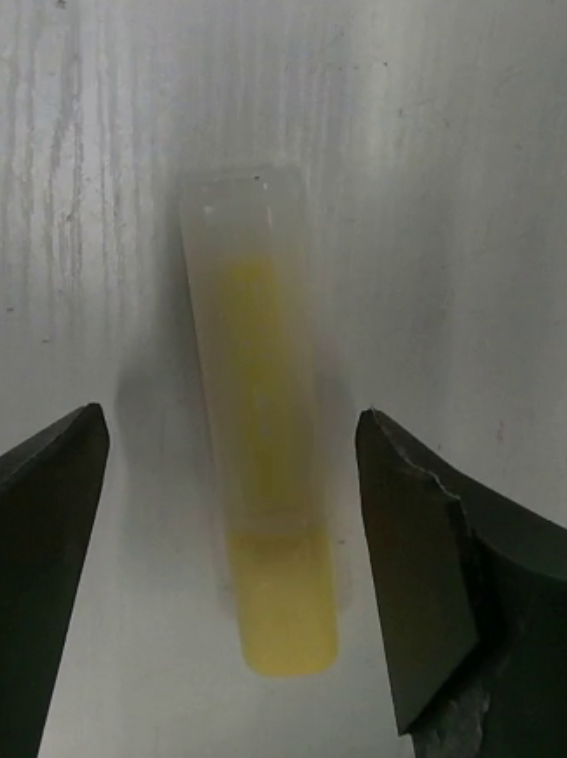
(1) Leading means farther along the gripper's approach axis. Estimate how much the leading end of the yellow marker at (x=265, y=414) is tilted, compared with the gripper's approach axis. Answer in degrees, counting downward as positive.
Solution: -48
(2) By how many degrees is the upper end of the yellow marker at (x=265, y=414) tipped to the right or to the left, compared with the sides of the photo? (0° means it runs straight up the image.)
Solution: 6° to the left
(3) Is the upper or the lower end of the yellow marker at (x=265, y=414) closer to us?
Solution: the upper end
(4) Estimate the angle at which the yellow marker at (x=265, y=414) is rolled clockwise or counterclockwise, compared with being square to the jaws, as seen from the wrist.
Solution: 8° counterclockwise
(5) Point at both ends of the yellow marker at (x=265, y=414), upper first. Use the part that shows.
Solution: (x=241, y=168) and (x=292, y=675)
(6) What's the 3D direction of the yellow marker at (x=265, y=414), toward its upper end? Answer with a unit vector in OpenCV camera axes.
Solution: (-0.09, -0.97, -0.21)
